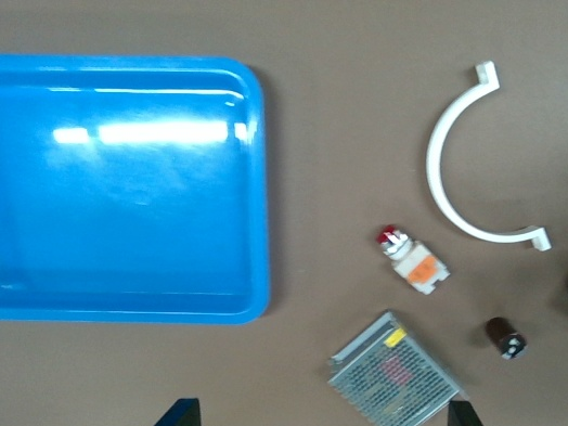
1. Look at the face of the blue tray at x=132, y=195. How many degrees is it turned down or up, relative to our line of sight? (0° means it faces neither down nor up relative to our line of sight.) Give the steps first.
Normal (right, down, forward): [-0.15, 0.14, -0.98]
Result: down by 8°
